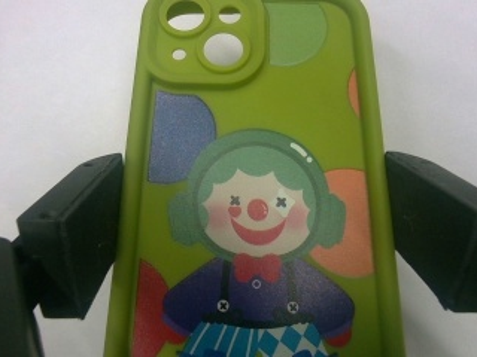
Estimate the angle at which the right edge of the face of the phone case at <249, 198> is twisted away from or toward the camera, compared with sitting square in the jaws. toward the camera by 1°
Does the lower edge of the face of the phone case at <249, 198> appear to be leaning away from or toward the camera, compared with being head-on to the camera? toward the camera
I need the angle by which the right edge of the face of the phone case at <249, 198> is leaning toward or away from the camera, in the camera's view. away from the camera by 3°
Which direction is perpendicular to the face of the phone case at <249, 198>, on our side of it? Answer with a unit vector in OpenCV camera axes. x=0.03, y=-0.26, z=-0.96
